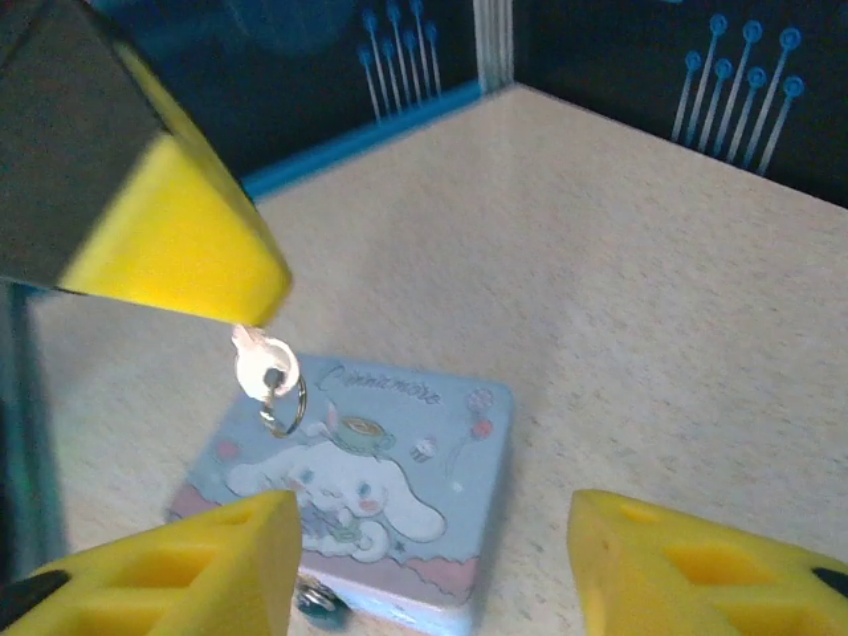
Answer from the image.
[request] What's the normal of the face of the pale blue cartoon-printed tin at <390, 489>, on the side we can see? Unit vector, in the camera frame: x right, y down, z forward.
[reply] x=-0.14, y=-0.68, z=-0.71
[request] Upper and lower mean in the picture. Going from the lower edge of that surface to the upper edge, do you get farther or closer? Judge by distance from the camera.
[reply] farther
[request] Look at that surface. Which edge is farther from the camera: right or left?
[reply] left
